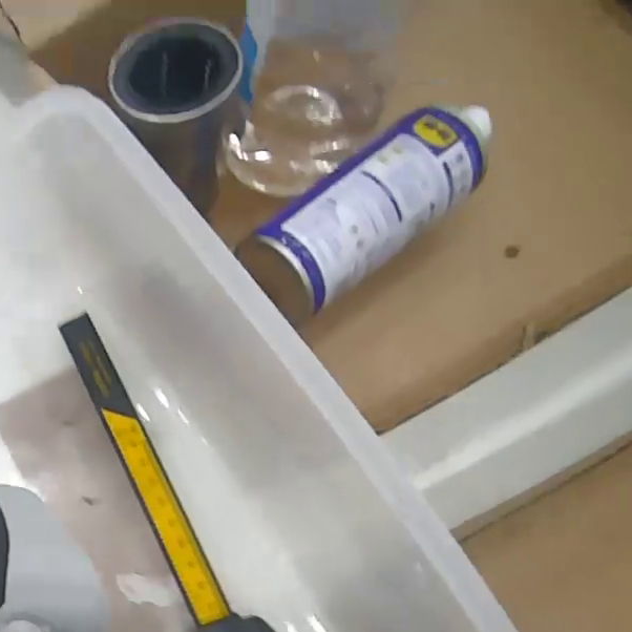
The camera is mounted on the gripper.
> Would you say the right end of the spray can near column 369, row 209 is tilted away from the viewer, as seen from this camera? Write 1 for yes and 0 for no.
1
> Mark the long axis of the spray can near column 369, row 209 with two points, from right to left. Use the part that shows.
column 486, row 110 and column 268, row 295
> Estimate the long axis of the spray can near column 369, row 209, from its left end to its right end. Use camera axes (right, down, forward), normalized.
(0.66, -0.58, 0.47)
